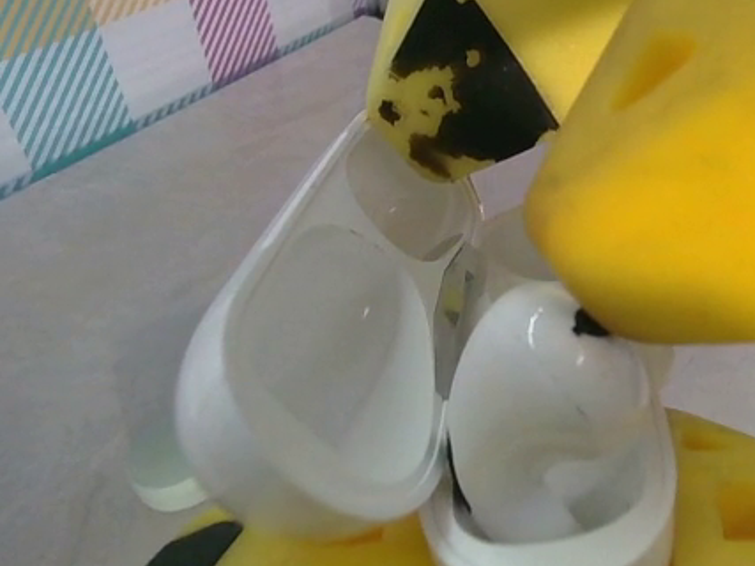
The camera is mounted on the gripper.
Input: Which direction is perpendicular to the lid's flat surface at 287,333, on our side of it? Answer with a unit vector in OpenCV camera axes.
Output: (0.64, -0.57, -0.52)
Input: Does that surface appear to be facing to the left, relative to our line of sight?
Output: no
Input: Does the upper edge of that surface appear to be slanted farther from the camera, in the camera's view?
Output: yes
